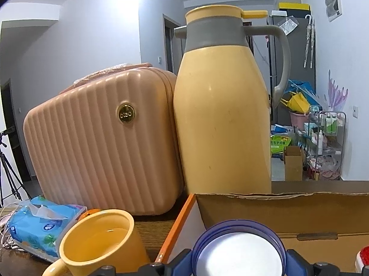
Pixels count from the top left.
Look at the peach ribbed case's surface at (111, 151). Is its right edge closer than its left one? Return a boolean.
True
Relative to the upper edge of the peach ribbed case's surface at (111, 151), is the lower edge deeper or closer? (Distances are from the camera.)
Deeper.
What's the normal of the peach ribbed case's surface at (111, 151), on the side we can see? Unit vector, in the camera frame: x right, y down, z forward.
(-0.23, 0.26, -0.94)
